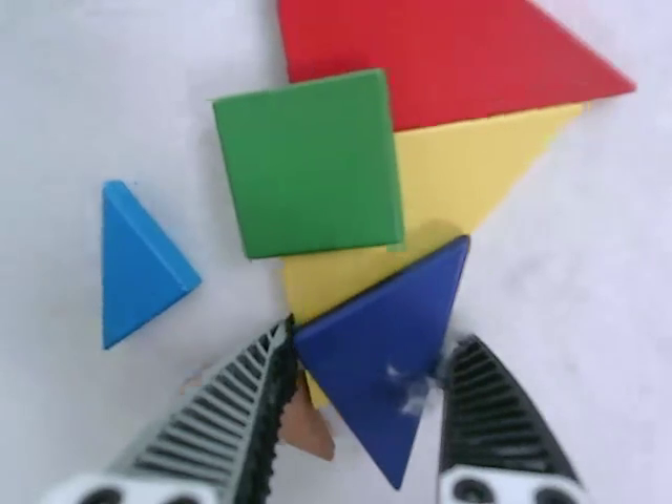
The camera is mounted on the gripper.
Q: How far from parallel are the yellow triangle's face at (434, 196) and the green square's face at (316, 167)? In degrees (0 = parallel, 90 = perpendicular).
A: 2 deg
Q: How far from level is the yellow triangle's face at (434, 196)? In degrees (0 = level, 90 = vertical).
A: 4 deg
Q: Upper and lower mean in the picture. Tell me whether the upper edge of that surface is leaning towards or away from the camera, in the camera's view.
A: towards
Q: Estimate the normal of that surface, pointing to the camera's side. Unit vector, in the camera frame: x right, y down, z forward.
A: x=-0.12, y=0.36, z=-0.93
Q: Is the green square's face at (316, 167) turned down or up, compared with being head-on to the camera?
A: down
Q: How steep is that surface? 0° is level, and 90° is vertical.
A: 2 deg
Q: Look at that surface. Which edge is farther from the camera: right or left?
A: left
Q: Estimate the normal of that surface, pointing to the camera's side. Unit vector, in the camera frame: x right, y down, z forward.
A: x=-0.14, y=0.33, z=-0.93
